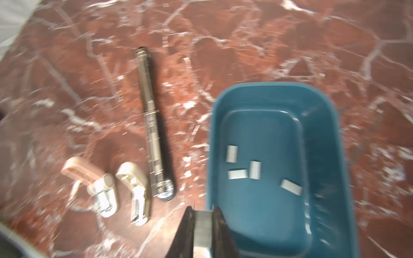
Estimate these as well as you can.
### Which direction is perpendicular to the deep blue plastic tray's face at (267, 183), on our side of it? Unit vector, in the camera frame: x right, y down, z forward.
(-0.09, -0.23, -0.97)

